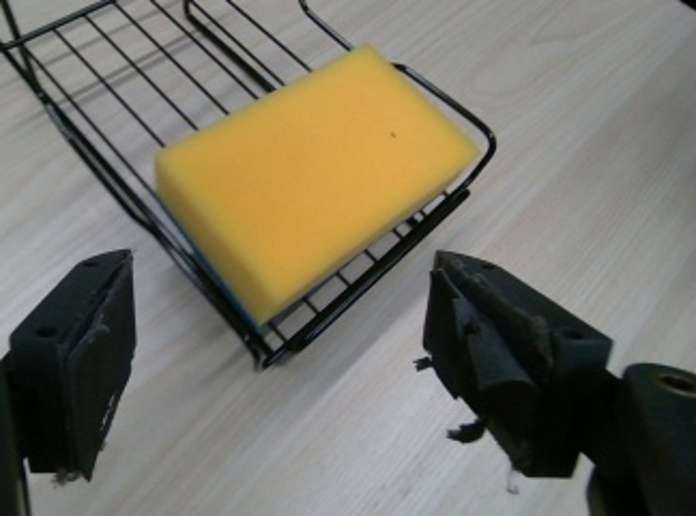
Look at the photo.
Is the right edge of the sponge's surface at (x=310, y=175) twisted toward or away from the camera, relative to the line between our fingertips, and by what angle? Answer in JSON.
{"direction": "away", "degrees": 7}
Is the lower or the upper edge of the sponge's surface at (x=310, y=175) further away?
upper
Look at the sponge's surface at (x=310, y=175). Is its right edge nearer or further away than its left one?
further away
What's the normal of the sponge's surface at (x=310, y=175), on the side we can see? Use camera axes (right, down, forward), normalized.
x=0.33, y=-0.38, z=-0.87
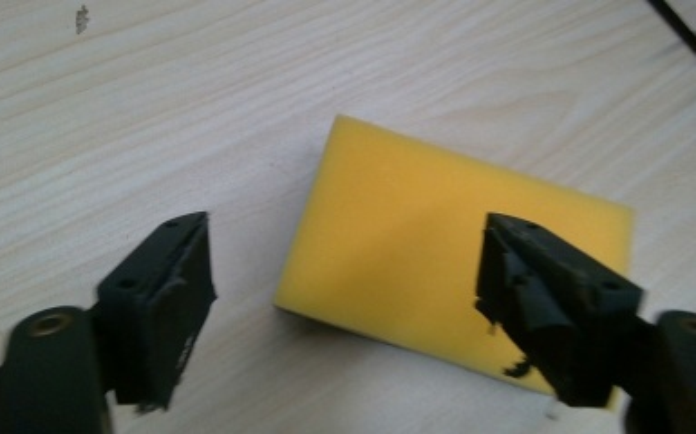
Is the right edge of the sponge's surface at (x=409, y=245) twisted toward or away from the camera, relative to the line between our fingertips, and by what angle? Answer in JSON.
{"direction": "away", "degrees": 3}
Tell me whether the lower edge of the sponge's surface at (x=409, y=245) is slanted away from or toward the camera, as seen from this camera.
toward
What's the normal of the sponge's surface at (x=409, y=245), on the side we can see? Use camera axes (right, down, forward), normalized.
x=0.14, y=-0.26, z=-0.96
